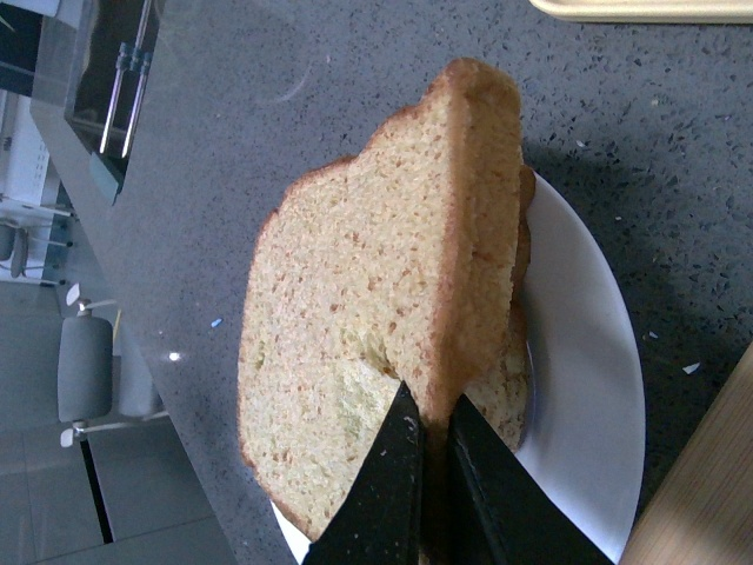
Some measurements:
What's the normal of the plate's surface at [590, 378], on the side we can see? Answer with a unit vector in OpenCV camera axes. x=-0.73, y=-0.10, z=-0.67
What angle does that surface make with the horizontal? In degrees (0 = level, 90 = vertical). 1 deg
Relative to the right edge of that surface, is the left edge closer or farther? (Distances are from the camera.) farther
